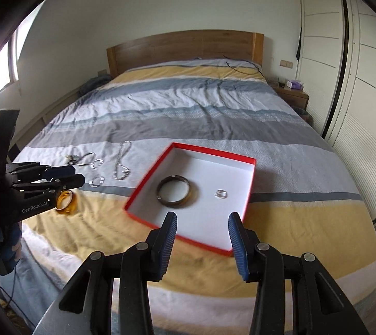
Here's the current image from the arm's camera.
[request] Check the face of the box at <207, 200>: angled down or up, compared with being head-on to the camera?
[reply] Up.
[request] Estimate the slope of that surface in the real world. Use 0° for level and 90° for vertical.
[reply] 2 degrees.
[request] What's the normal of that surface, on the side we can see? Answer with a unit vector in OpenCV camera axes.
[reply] [-0.10, -0.69, -0.72]
